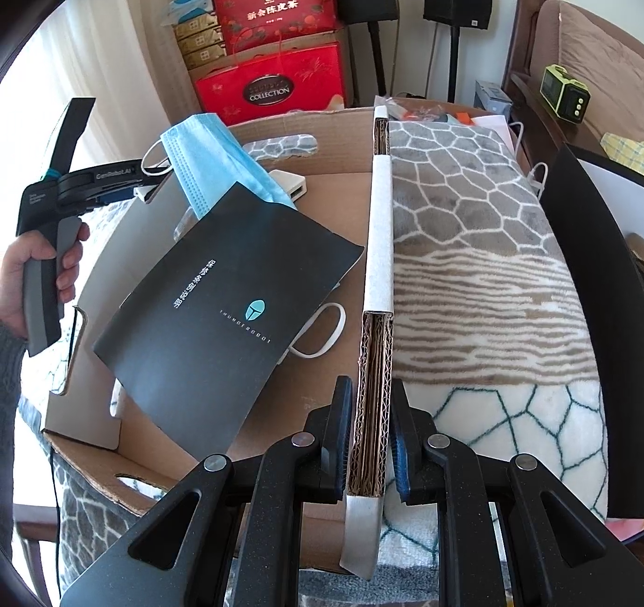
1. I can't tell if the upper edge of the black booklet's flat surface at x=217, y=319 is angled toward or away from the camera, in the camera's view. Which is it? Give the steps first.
Normal (right, down, forward): x=-0.05, y=-0.50, z=-0.86
Result: Away from the camera
